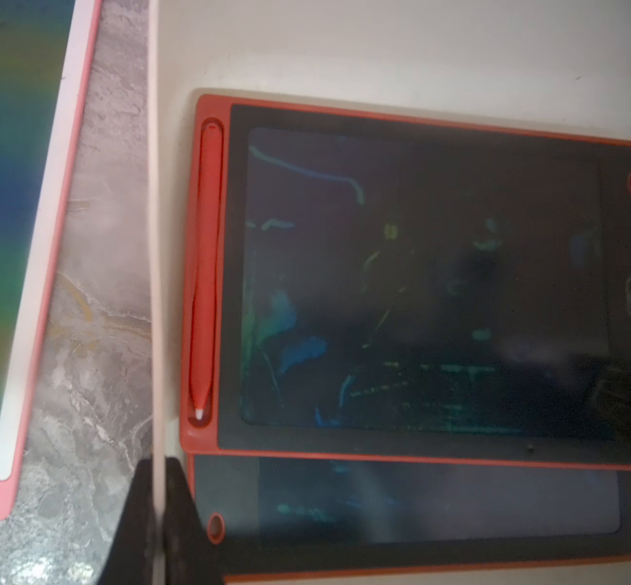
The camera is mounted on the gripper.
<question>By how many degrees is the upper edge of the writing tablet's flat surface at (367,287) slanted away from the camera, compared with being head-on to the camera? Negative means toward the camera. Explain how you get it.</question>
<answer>Normal (right, down, forward): (0.51, -0.01, -0.86)
Result: 2</answer>
